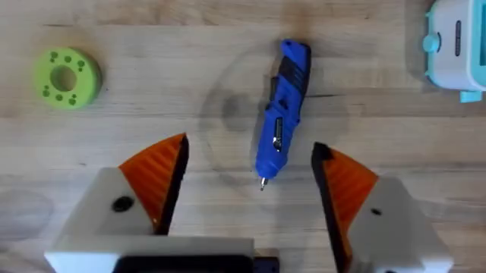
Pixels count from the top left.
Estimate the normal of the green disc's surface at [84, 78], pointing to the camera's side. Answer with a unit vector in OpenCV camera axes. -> x=0.00, y=0.19, z=-0.98
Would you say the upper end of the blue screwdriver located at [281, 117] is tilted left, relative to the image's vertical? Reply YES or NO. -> NO
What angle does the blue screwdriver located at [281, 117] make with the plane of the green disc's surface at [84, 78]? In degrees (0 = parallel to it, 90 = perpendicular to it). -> 3 degrees
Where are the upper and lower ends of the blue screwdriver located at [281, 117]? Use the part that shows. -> [302, 42] and [260, 190]
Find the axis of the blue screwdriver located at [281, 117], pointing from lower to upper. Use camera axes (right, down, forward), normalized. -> x=0.25, y=-0.96, z=-0.14
